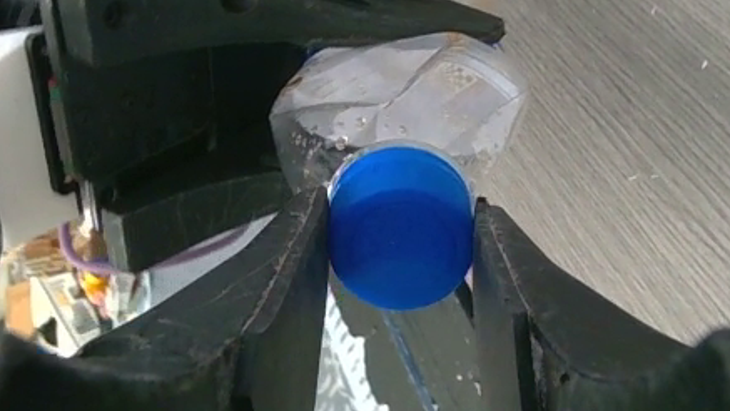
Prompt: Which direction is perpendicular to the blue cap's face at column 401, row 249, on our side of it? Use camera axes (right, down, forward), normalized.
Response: [-0.08, 0.39, -0.92]

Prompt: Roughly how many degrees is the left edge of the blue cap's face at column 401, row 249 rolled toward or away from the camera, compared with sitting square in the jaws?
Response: 1° away.

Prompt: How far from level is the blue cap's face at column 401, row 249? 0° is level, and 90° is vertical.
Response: 57°.

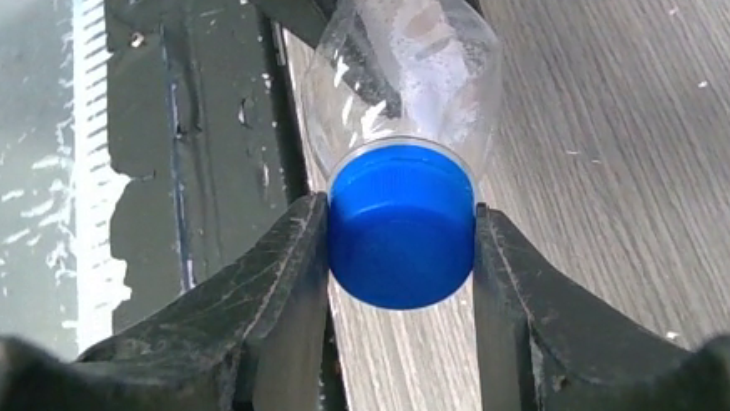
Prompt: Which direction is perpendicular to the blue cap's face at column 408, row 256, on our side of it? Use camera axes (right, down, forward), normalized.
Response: [-0.05, 0.54, -0.84]

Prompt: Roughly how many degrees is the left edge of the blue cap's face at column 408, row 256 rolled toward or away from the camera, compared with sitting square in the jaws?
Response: 1° toward.

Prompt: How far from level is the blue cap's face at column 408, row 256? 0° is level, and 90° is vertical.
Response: 54°.

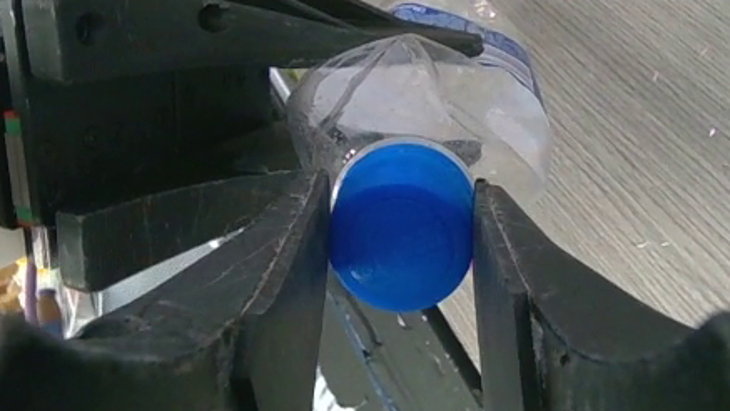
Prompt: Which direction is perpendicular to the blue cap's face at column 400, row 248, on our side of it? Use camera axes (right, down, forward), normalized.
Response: [-0.08, 0.28, -0.96]

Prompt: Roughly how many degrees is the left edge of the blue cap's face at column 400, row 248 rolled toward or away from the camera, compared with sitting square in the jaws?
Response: 1° away.

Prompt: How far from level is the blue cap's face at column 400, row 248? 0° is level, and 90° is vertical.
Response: 51°.

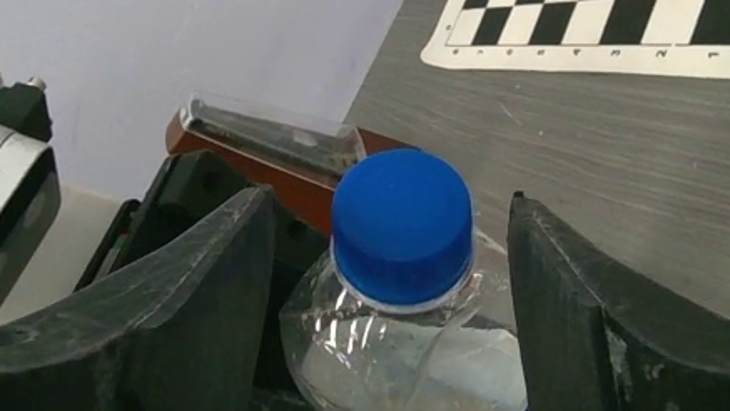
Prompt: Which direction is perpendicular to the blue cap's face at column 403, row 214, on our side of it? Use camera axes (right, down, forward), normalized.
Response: [-0.12, -0.46, -0.88]

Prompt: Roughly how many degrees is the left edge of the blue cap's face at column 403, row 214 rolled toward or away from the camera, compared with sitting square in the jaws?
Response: 5° away.

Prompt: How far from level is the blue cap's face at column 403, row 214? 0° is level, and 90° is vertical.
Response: 45°.

